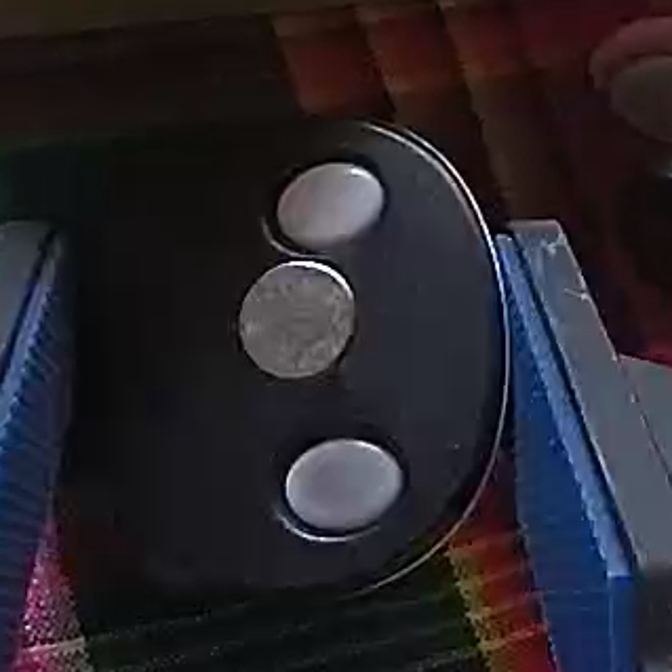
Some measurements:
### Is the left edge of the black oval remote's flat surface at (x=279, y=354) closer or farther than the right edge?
farther

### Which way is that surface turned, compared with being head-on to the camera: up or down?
up

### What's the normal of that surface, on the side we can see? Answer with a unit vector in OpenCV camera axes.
x=-0.17, y=-0.22, z=-0.96

